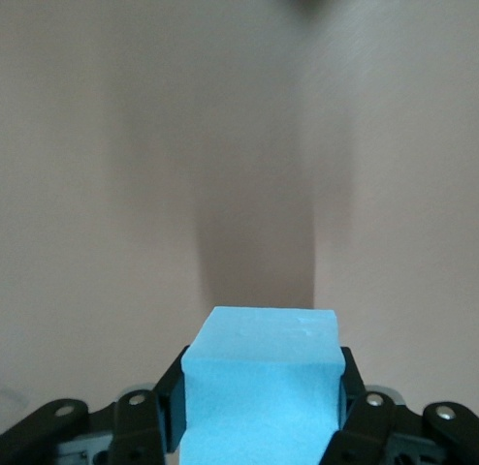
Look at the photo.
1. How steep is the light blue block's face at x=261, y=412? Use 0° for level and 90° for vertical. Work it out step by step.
Normal (right, down, forward): (-0.14, 0.07, -0.99)
Up: (-0.16, 0.09, -0.98)
Result: 2°
